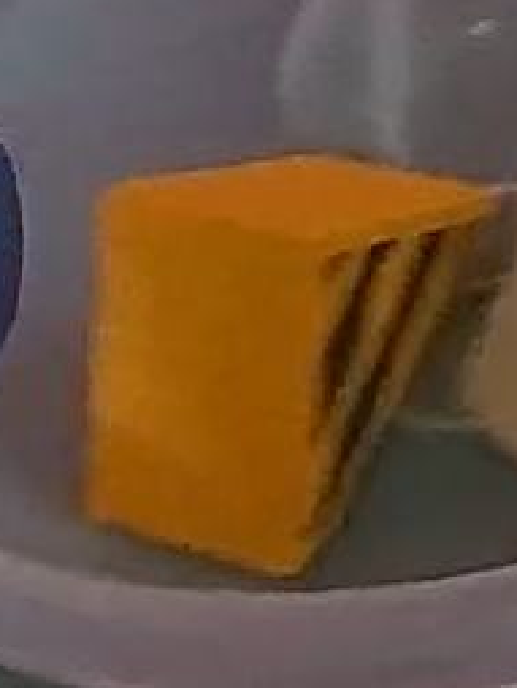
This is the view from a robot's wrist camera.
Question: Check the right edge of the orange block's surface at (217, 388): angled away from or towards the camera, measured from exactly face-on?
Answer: Towards the camera.

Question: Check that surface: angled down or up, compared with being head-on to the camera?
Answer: Down.

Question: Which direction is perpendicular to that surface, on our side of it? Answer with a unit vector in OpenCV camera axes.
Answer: x=-0.58, y=0.19, z=-0.79

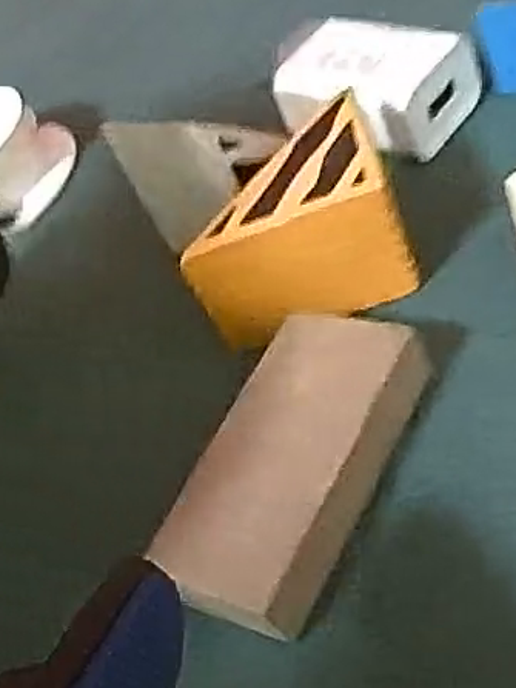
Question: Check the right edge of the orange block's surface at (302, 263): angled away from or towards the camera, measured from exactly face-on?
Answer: Away from the camera.

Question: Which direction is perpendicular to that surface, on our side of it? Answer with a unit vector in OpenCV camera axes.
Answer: x=0.10, y=0.68, z=-0.72

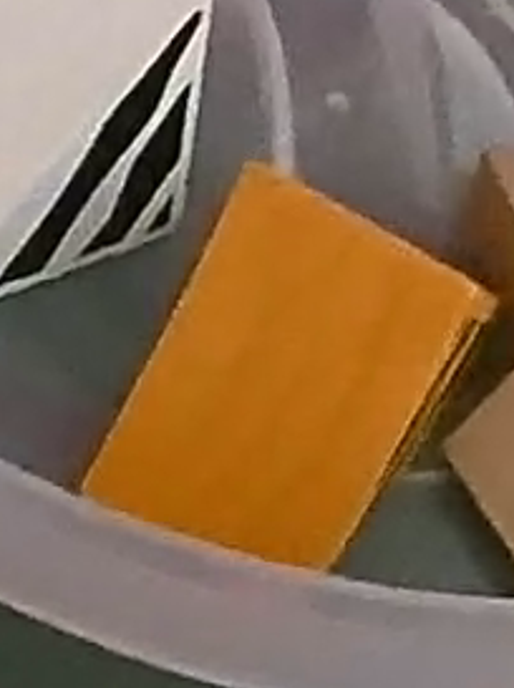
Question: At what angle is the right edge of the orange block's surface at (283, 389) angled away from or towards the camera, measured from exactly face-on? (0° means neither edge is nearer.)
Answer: 7° towards the camera.

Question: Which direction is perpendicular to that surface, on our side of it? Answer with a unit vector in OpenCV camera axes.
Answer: x=-0.14, y=0.01, z=-0.99

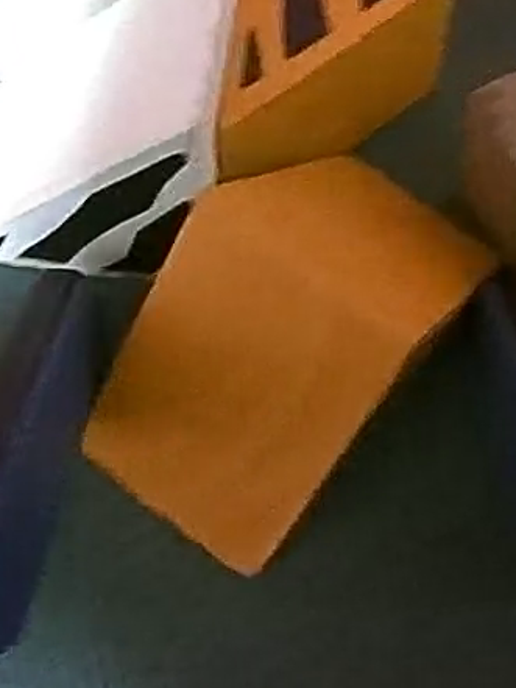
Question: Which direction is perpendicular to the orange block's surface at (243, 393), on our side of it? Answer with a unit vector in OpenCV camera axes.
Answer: x=-0.35, y=0.24, z=-0.91

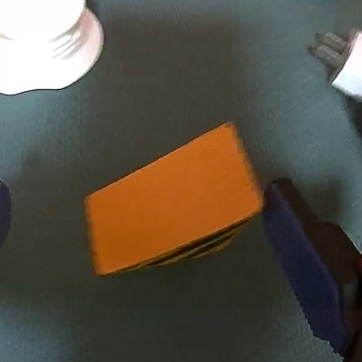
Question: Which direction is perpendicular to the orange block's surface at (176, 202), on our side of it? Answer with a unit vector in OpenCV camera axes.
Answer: x=-0.47, y=-0.29, z=-0.84

